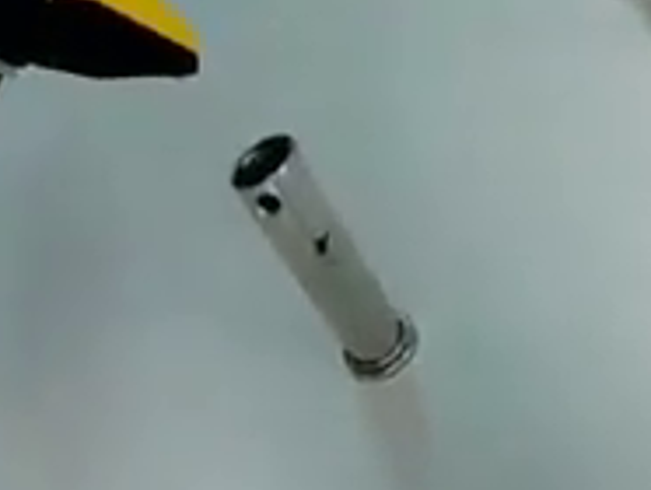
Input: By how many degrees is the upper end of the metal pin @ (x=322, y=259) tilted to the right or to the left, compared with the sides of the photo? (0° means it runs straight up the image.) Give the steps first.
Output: Ends: upper (x=251, y=147); lower (x=399, y=370)
Result: 34 deg left
